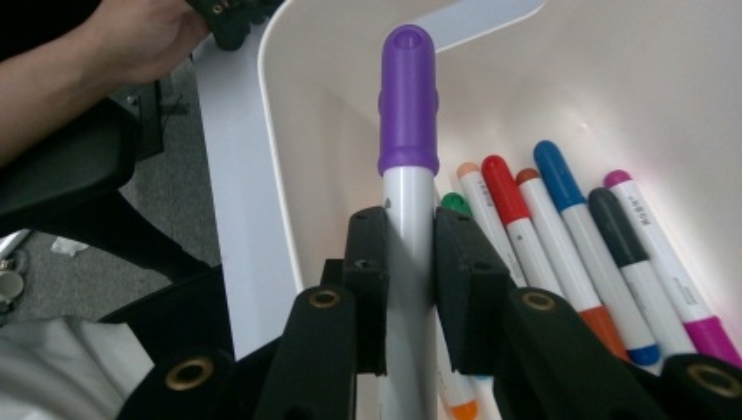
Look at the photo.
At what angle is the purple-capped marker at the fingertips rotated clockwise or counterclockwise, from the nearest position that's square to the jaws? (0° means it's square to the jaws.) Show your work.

Ends: upper (405, 25); lower (411, 176)
Axis, lower to upper (right, down, forward): [-0.01, -0.98, 0.18]
Fingers: [0.00, -0.31, 0.95]
Result: 1 degree counterclockwise

